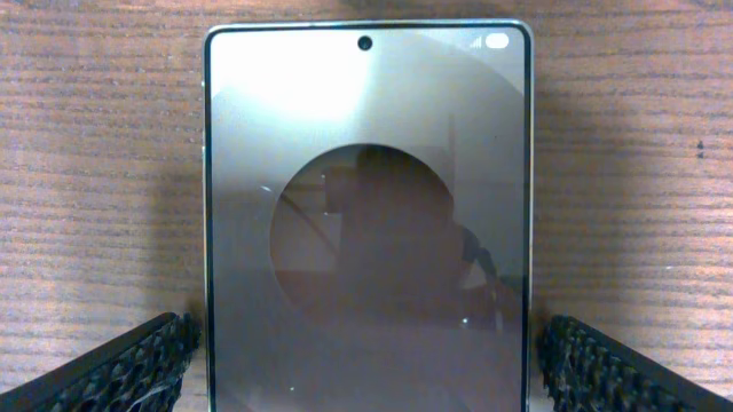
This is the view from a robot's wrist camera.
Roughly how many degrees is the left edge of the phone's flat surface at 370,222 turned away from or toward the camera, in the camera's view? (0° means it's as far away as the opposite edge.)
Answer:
0°
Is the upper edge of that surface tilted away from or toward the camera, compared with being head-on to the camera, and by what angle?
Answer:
toward by 5°
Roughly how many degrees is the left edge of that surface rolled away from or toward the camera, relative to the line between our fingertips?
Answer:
0°
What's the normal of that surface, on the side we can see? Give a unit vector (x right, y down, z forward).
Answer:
[-0.02, 0.05, -1.00]
